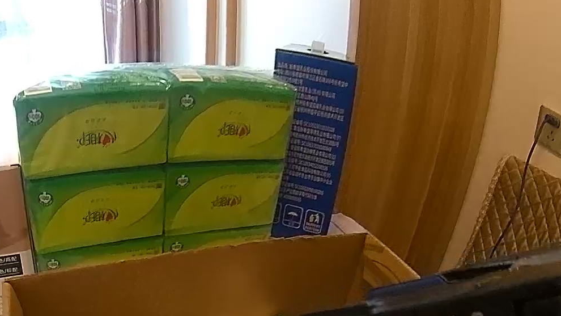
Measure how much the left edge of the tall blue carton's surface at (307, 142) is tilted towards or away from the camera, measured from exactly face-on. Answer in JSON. {"direction": "away", "degrees": 1}
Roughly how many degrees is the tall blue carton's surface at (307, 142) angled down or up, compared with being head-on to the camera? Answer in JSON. {"direction": "down", "degrees": 15}
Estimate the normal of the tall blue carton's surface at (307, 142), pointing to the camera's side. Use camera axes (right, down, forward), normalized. [-0.07, 0.29, -0.95]
